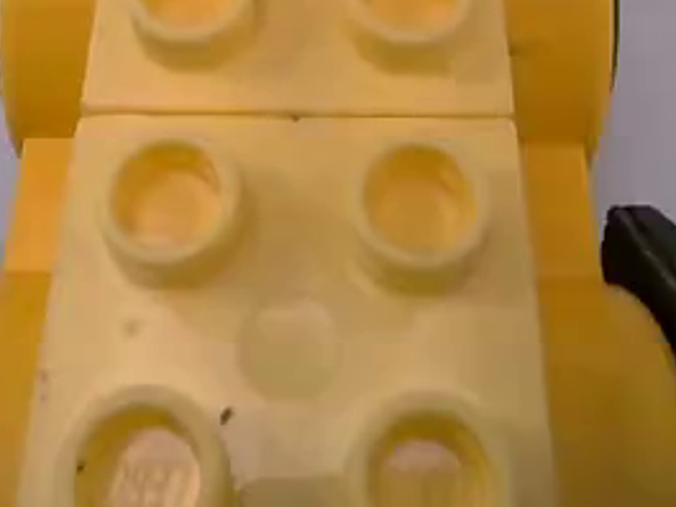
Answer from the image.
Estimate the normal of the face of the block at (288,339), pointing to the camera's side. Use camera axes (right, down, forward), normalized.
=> x=0.02, y=-0.29, z=-0.96
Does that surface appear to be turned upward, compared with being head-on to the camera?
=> Yes.
